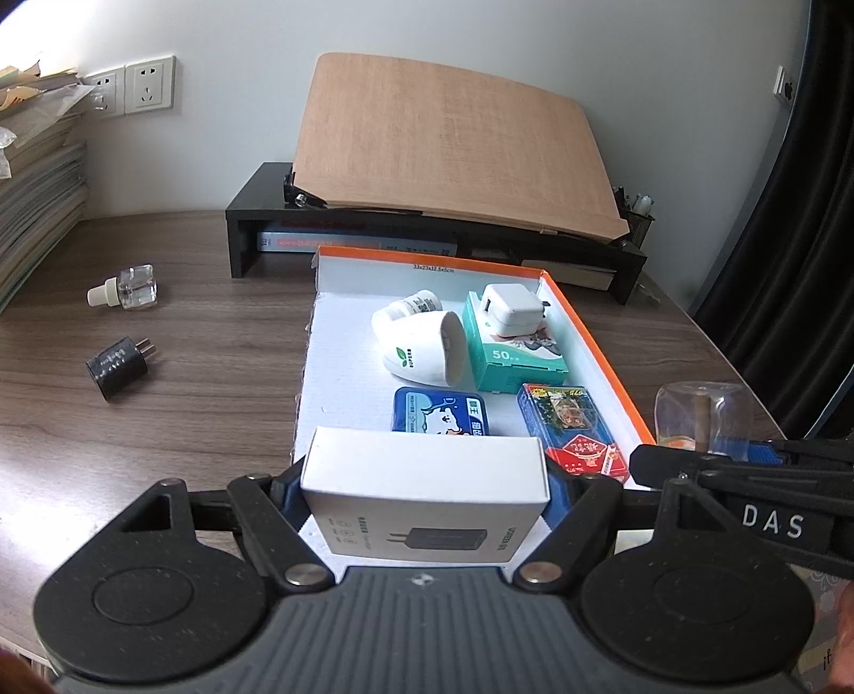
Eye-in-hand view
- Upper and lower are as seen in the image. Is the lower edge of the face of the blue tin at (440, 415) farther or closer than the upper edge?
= Closer.
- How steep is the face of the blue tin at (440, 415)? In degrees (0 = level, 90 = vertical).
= 1 deg.
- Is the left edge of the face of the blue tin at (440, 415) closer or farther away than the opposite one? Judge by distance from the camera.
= Closer.
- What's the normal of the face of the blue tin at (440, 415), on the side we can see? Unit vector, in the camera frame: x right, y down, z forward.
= [0.17, -0.76, -0.63]
